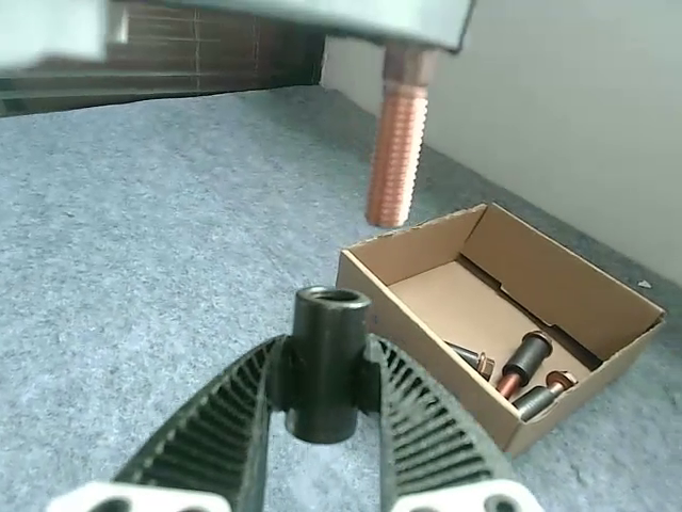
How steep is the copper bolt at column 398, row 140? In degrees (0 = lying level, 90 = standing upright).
65 degrees

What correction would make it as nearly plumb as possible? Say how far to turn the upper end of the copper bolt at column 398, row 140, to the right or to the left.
turn it right by 3 degrees

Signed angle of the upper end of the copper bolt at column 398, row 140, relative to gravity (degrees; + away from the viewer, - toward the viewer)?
24

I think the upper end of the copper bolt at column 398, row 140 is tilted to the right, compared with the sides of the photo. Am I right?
yes

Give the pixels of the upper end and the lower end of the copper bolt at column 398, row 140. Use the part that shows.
column 412, row 45 and column 385, row 227

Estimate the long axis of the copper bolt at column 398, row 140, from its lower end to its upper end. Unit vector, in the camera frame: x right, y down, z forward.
x=0.13, y=-0.97, z=-0.20

